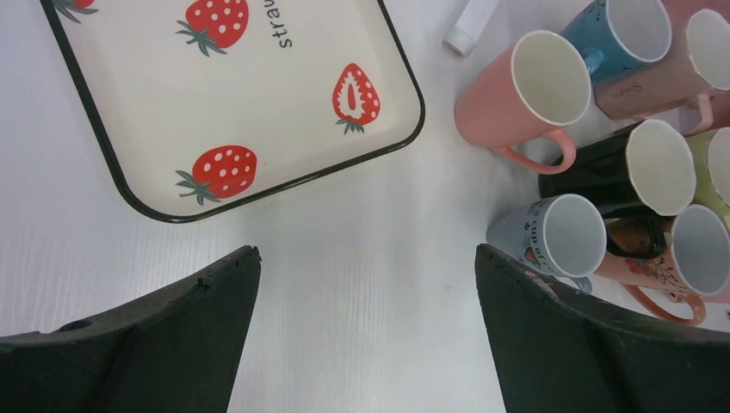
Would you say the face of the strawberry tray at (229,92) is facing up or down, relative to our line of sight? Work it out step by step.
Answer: Normal (right, down, forward): (0.31, -0.14, -0.94)
Result: up
